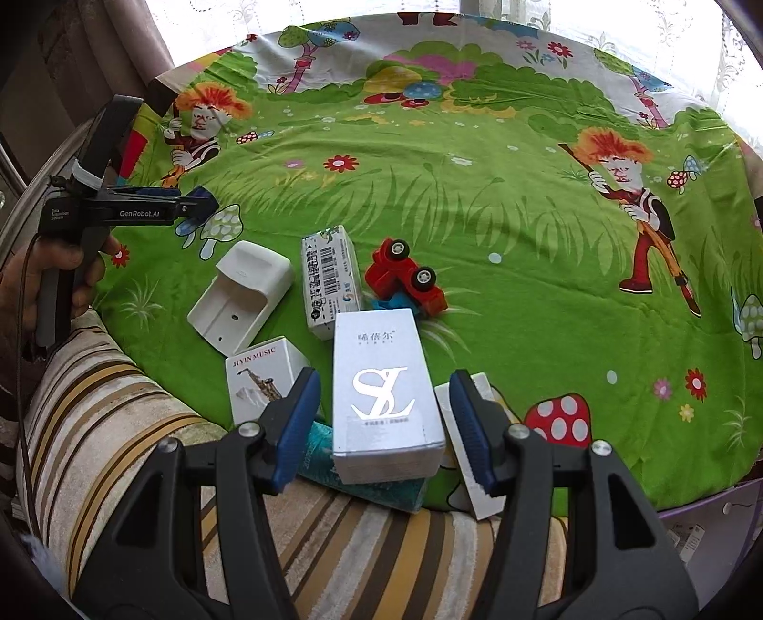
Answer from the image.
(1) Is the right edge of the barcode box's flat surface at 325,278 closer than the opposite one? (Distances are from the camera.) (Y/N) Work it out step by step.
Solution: Normal (right, down, forward): (-0.19, -0.43, -0.88)
Result: Y
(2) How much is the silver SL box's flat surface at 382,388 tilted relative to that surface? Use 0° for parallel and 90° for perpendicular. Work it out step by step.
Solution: Normal (right, down, forward): (-0.03, -0.78, -0.62)
Other normal: (-0.19, -0.43, -0.88)
Result: 27°
